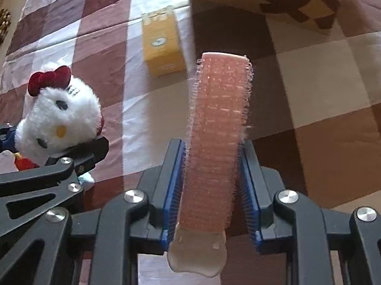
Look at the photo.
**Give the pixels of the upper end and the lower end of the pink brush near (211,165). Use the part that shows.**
(227,53) and (194,274)

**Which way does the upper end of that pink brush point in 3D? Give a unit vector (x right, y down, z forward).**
[0.14, -0.98, -0.15]

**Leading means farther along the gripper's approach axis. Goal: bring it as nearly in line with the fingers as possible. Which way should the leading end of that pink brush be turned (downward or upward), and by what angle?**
turn it downward by 69 deg

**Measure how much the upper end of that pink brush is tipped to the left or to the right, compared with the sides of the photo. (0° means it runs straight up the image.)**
to the right by 8 deg

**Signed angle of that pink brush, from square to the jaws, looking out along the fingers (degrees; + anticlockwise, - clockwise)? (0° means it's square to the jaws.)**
-8

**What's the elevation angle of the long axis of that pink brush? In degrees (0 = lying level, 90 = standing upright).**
19 deg

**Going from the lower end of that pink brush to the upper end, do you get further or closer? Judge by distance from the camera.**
closer

